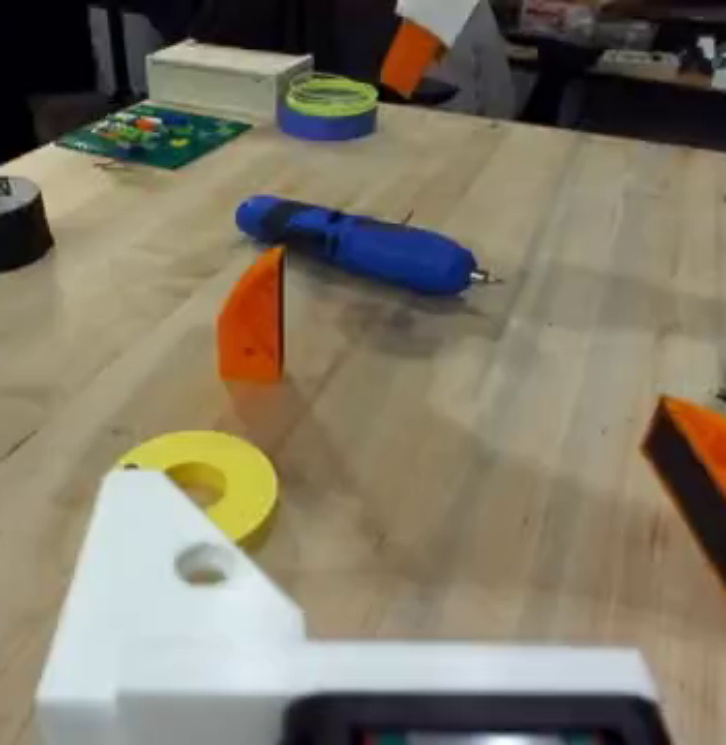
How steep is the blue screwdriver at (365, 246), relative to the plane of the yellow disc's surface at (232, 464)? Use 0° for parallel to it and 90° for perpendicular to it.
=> 1°
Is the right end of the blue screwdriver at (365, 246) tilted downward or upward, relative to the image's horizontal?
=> Downward
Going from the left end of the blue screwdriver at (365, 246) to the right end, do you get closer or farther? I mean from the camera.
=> Closer
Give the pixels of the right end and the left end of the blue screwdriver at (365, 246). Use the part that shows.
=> (494, 283) and (237, 209)
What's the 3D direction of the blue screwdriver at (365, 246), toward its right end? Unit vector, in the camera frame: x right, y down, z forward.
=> [0.86, 0.33, -0.39]
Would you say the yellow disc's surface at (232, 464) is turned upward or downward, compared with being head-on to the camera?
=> Upward
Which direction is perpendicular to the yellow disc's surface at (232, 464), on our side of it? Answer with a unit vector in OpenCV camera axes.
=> [0.06, -0.80, -0.59]
